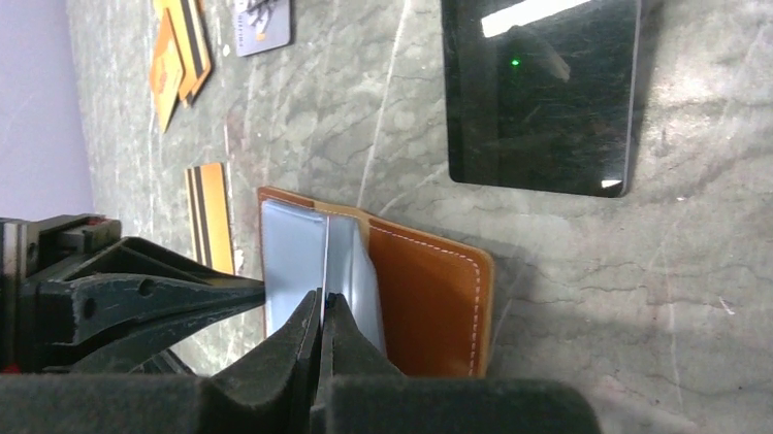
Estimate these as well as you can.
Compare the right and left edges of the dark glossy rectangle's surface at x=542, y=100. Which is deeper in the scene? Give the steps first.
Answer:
Normal (right, down, forward): [-0.72, 0.21, -0.66]
Result: The left edge.
